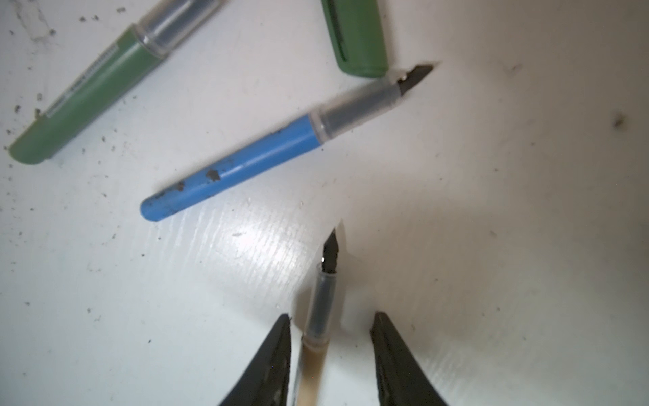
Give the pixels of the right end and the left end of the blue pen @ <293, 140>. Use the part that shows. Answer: <434, 70> and <142, 214>
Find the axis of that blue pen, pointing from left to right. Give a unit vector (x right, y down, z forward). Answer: x=0.91, y=-0.39, z=-0.15
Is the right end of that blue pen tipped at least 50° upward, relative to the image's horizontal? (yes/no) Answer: no
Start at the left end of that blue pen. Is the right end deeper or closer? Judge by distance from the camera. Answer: closer
